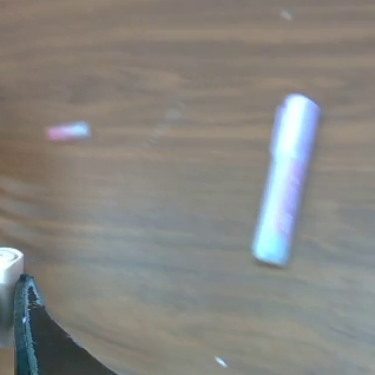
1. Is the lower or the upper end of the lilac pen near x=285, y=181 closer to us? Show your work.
Ends: lower x=267, y=264; upper x=304, y=93
Axis, upper to lower (right, down, forward): (-0.20, 0.93, -0.31)
Result: the lower end
